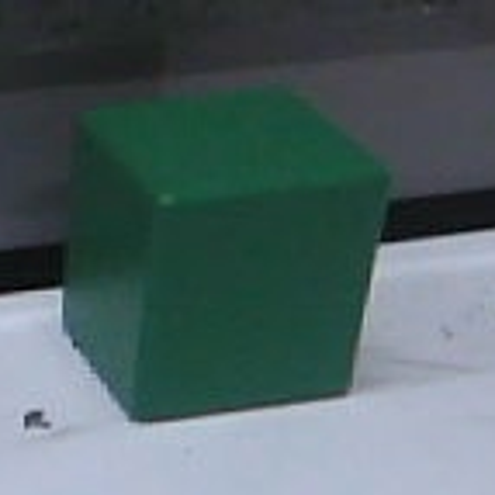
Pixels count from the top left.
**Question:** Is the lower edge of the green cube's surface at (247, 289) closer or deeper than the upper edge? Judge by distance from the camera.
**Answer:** deeper

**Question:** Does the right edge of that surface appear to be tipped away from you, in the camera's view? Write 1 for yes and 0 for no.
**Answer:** 1

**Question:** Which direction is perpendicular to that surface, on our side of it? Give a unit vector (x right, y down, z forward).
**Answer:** [0.38, 0.43, -0.82]

